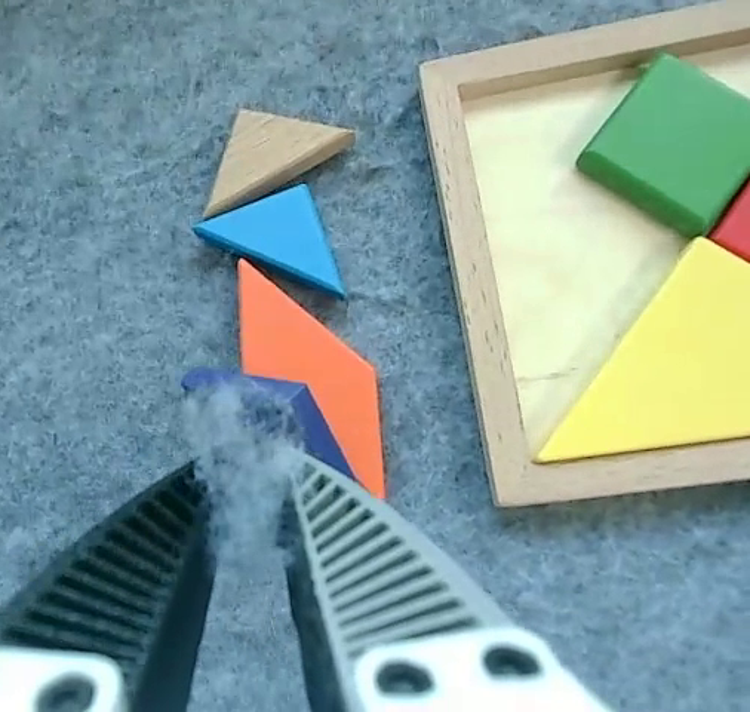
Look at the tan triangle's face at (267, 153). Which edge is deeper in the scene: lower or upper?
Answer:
Upper
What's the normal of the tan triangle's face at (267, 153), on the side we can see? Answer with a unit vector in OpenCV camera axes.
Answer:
x=-0.01, y=-0.20, z=-0.98
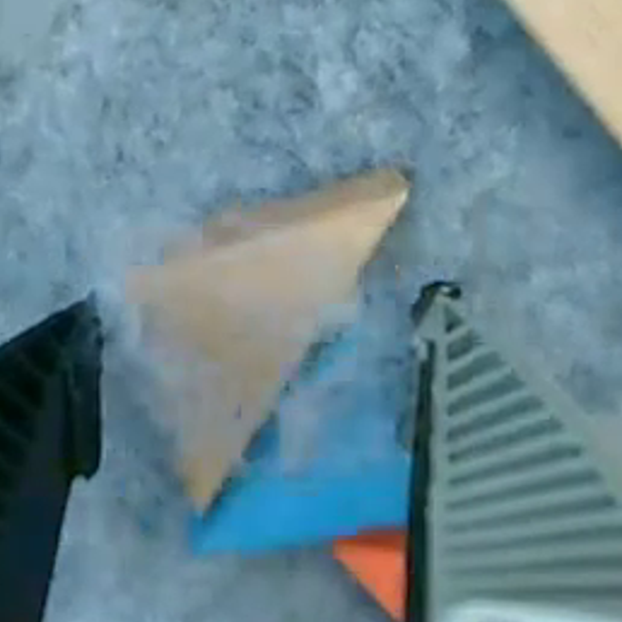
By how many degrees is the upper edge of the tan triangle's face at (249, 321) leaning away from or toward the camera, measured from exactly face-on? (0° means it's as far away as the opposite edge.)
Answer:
Toward by 32°
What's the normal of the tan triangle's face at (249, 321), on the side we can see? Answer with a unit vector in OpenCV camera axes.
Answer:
x=0.10, y=0.52, z=-0.85
